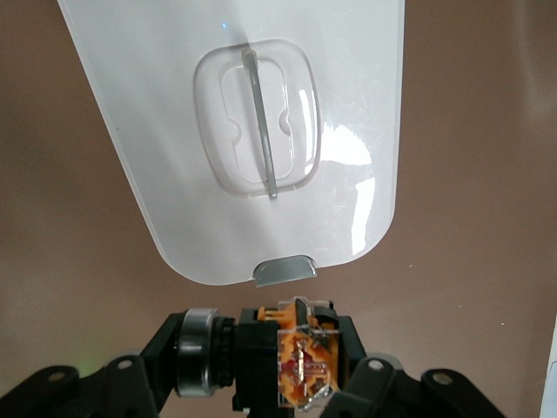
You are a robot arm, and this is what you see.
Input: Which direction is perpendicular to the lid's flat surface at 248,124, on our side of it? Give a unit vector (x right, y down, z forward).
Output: x=0.10, y=0.48, z=-0.87
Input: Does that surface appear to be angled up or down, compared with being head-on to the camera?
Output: Down
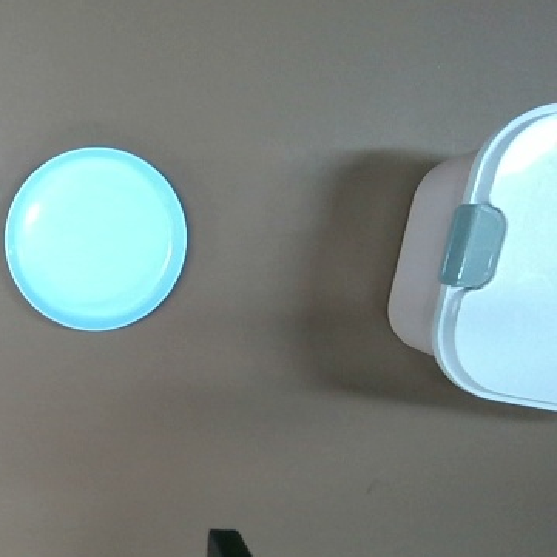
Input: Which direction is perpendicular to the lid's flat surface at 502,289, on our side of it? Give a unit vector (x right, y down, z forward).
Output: x=0.36, y=0.08, z=-0.93
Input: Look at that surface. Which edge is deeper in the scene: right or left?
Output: The right edge
